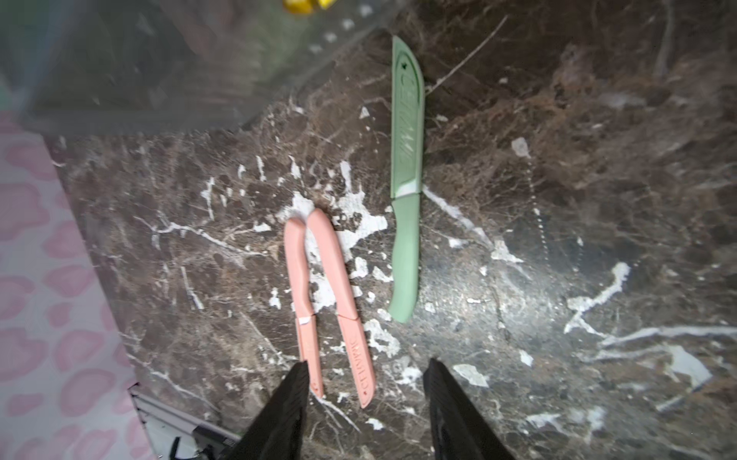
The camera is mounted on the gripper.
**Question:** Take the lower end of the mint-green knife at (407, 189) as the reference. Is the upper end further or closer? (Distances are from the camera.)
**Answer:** Closer

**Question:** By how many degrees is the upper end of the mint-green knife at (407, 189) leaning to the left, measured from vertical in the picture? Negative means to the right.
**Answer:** -1

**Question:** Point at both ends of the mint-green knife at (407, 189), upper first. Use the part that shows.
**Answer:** (409, 35) and (405, 322)

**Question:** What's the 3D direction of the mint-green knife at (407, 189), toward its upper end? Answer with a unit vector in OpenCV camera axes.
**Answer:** x=-0.03, y=-0.96, z=-0.28

